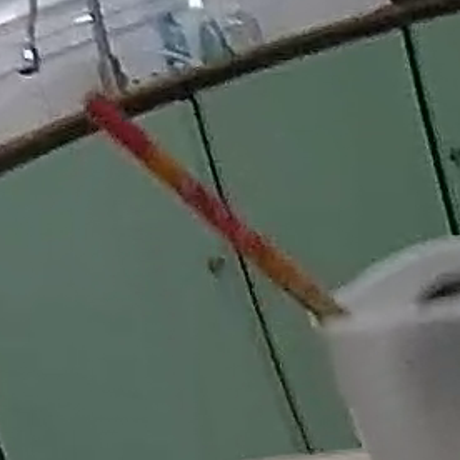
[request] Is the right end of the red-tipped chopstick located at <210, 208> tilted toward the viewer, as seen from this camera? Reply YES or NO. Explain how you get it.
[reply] Ends: right <337, 319>; left <87, 98>
Axis, left to right (right, down, forward): x=0.75, y=0.64, z=0.19
Result: NO
